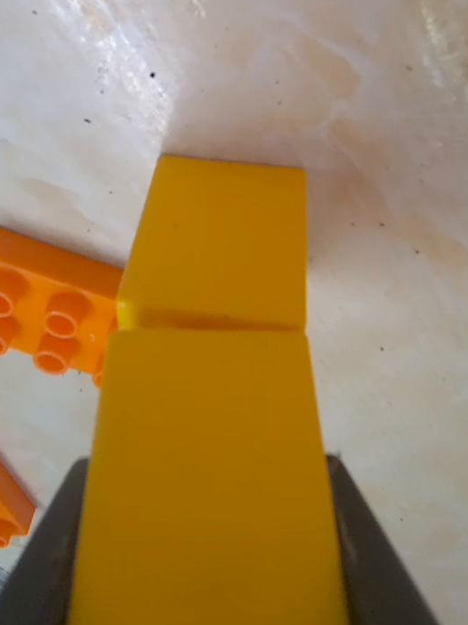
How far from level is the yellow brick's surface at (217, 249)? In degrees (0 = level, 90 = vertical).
88 deg.
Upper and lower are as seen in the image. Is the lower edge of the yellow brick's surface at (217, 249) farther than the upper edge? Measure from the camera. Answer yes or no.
No.
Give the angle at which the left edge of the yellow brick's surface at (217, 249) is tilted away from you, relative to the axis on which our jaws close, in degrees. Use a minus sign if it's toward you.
-5
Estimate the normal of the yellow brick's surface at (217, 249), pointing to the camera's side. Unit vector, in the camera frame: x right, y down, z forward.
[0.13, -0.60, -0.79]
